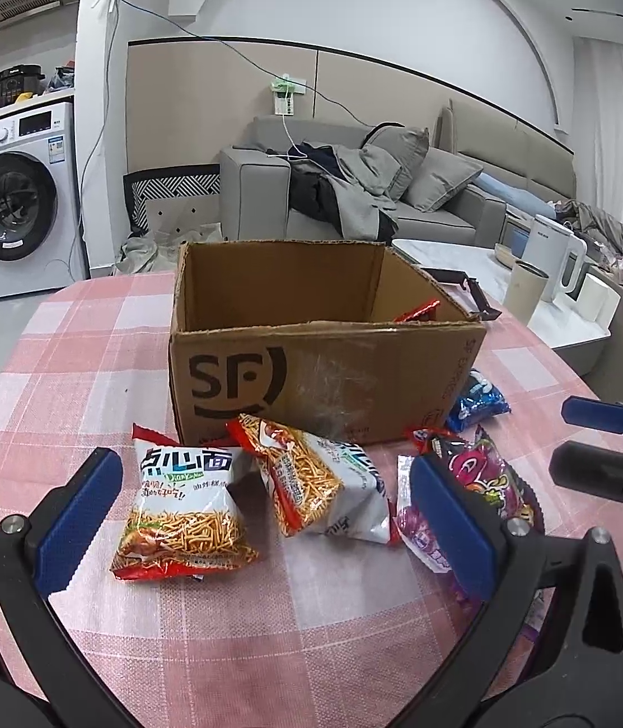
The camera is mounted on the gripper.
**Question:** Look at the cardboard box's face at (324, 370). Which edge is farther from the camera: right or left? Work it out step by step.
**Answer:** Normal (right, down, forward): x=0.26, y=0.60, z=-0.76
Result: Right

